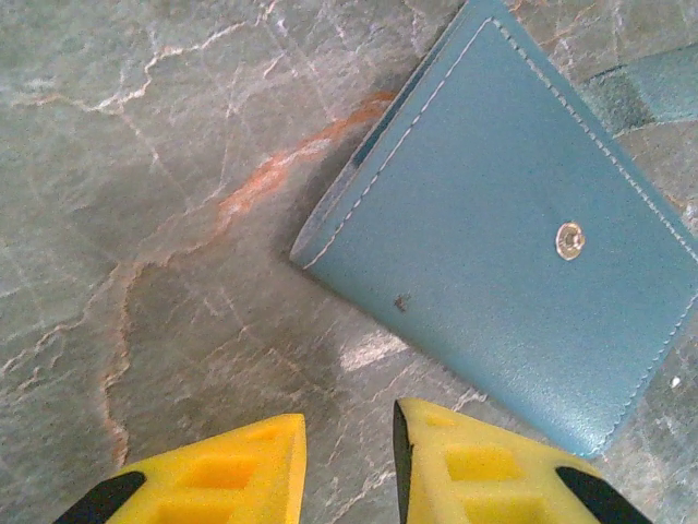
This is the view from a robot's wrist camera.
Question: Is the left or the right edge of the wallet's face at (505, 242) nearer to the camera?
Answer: Left.

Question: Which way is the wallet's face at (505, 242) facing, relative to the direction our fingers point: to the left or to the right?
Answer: Right.

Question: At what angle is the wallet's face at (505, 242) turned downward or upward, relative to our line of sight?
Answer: Down by 10°.

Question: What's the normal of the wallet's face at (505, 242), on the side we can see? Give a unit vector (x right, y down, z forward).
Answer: [0.31, 0.17, -0.94]

